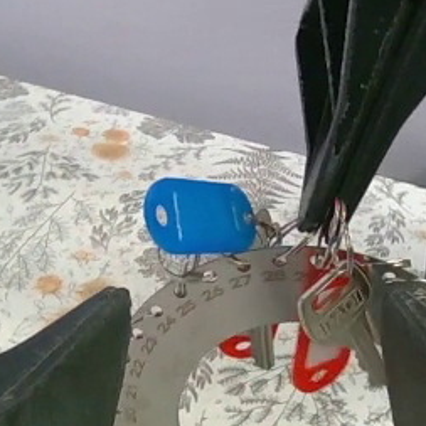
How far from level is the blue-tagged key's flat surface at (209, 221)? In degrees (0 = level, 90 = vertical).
53 deg
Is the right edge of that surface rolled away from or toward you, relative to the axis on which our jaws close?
away
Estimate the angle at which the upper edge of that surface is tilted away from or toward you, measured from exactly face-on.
away by 8 deg
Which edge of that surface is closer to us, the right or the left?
left
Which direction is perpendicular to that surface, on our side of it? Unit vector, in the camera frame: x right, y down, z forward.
(0.54, -0.13, -0.83)
